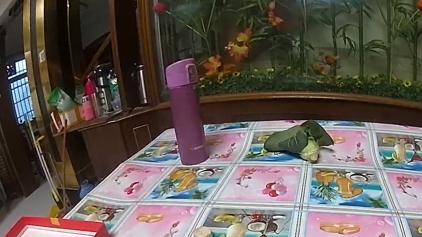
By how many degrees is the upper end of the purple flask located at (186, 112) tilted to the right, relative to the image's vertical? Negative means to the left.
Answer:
-9
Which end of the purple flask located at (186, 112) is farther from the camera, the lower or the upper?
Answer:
the lower end
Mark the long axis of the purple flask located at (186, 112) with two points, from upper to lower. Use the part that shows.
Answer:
(179, 60) and (195, 164)
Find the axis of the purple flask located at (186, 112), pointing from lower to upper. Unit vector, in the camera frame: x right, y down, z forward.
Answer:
(-0.14, -0.95, -0.27)
